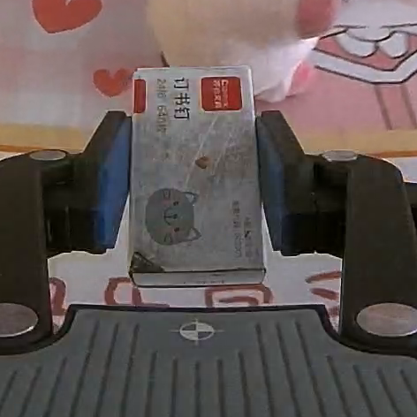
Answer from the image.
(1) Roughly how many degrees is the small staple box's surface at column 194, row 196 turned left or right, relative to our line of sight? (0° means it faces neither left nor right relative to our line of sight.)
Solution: 3 degrees left
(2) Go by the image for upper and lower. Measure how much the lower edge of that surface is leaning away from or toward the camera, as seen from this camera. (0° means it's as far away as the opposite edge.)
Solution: 19 degrees toward the camera
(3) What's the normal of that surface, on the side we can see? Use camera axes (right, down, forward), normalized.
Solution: [-0.04, -0.31, -0.95]
